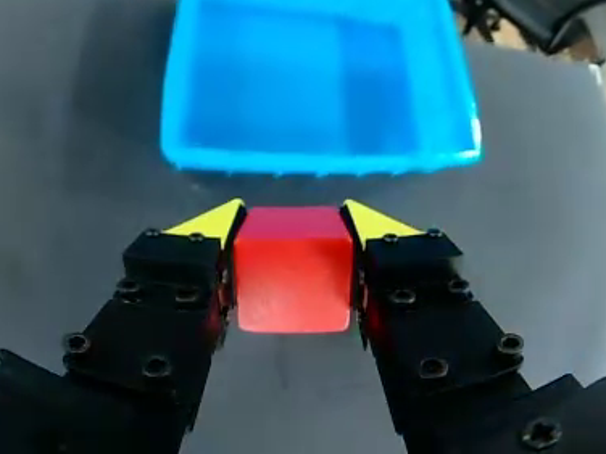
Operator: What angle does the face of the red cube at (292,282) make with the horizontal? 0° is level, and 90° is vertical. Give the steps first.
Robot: Normal (right, down, forward): x=0.07, y=0.30, z=-0.95
Up: x=0.31, y=0.00, z=-0.95
Result: 22°
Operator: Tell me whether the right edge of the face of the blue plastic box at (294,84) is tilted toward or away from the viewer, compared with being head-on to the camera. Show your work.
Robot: Normal (right, down, forward): x=0.31, y=0.04, z=-0.95
Result: Away
